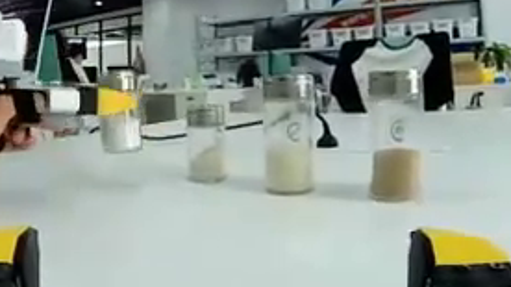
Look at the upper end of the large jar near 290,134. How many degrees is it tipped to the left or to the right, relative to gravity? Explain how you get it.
Ends: upper 288,75; lower 290,193
Axis, lower to upper (right, down, forward): [-0.02, -0.99, -0.15]
Up: [-0.02, -0.98, -0.17]
Result: 0°
